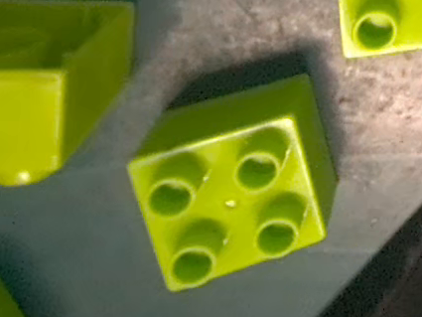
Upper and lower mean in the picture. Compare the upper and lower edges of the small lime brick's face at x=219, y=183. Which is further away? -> lower
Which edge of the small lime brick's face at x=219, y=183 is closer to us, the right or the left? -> right
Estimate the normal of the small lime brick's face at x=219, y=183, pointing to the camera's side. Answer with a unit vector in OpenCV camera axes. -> [-0.23, 0.48, -0.85]
